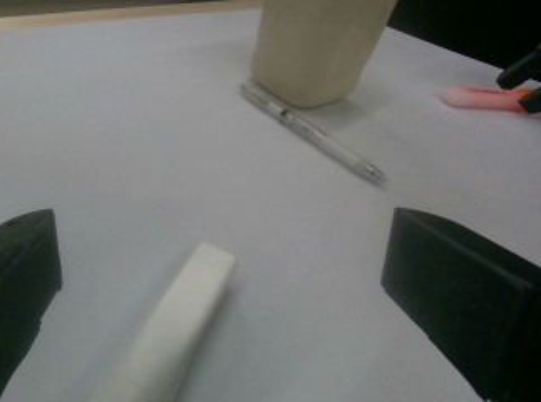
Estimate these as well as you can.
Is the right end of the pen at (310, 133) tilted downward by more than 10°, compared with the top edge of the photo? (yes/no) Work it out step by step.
Ends: right (386, 183); left (240, 86)
Result: Yes

